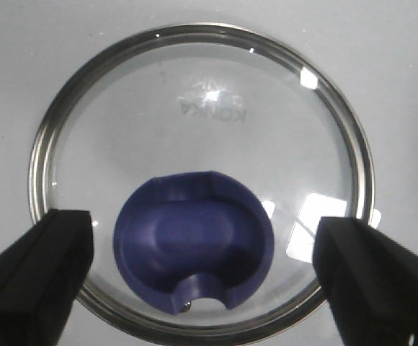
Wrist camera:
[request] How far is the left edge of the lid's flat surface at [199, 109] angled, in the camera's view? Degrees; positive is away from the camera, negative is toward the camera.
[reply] 3
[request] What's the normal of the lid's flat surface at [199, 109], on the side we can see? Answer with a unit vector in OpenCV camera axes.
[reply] (-0.02, 0.25, -0.97)
